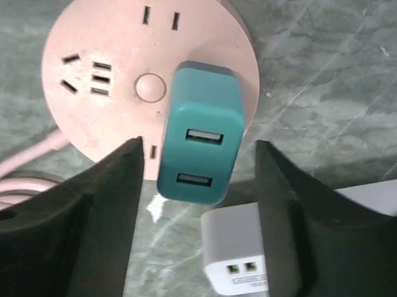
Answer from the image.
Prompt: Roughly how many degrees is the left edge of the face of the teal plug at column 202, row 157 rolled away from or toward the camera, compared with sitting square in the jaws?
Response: toward by 2°

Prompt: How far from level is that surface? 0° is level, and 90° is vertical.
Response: 3°

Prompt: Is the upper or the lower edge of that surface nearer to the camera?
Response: upper

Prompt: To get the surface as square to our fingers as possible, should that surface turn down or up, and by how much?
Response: turn it down by 26°

